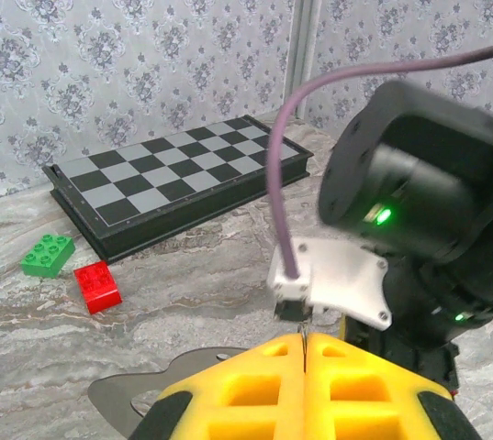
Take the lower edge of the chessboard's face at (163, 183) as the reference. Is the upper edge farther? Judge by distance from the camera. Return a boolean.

True

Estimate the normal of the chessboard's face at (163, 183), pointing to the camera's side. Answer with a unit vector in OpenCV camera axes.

x=0.05, y=-0.76, z=-0.64

